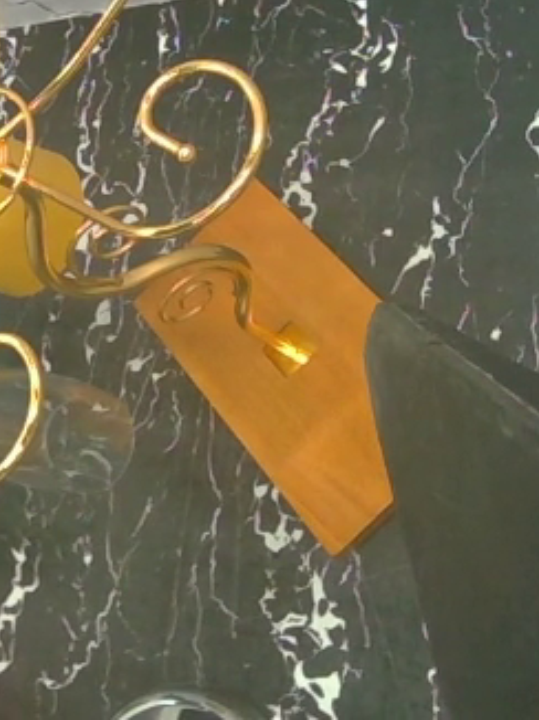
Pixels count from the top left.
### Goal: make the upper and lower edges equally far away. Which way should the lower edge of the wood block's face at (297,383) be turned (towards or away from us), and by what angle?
turn it 11° away from us

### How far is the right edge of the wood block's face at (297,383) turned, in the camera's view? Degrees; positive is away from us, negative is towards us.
-23

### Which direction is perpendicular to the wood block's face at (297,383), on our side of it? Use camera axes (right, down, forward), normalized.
[-0.40, -0.20, -0.89]

